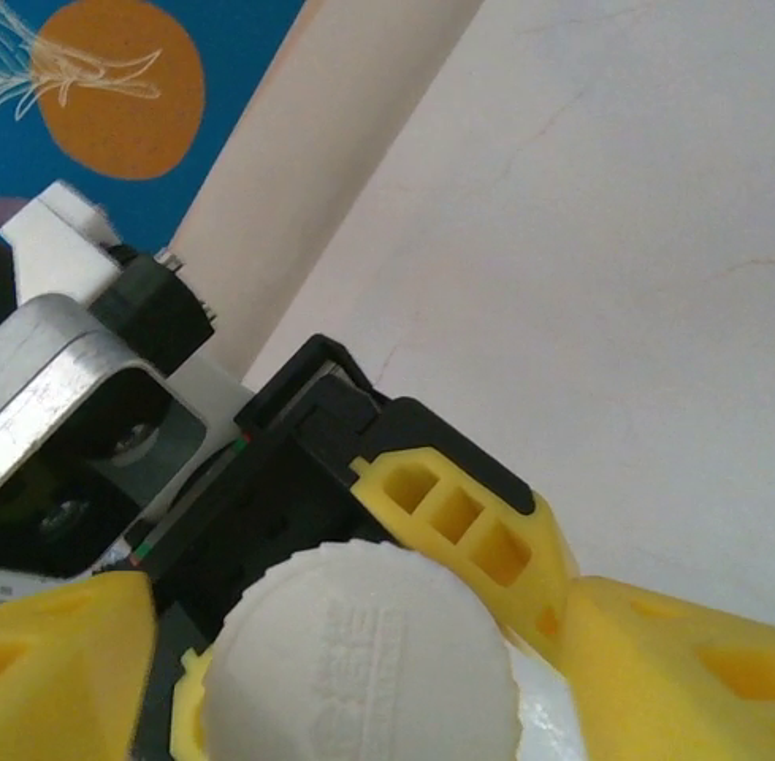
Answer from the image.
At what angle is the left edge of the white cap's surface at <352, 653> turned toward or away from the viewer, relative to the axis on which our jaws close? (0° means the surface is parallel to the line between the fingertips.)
7 deg away
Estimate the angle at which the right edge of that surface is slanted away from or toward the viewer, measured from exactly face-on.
7 deg toward
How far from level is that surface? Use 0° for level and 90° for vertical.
40 deg
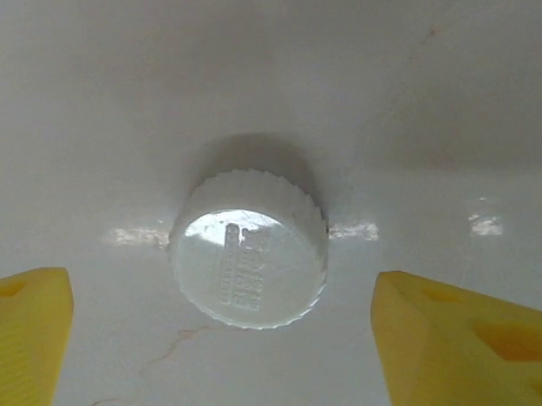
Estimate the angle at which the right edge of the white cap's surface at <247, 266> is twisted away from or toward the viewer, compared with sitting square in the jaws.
13 deg toward
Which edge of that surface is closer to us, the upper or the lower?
Upper
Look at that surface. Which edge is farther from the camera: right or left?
Left
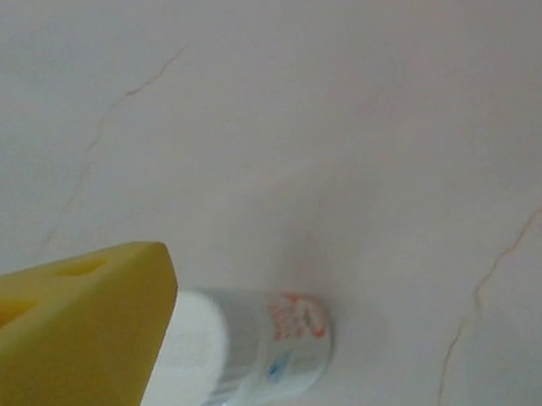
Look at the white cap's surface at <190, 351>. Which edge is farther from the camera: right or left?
Left
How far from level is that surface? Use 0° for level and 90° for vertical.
6 deg
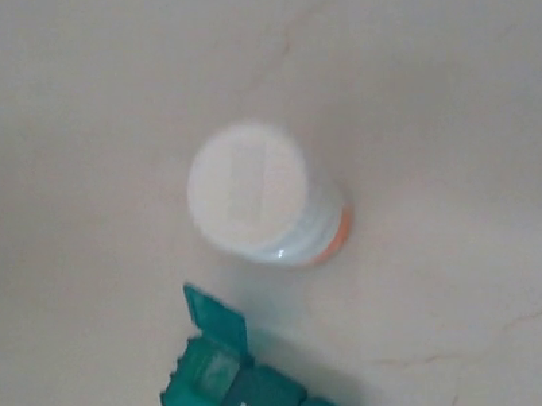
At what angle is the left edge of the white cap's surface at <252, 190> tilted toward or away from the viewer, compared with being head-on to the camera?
21 deg away
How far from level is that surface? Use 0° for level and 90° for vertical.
2 deg
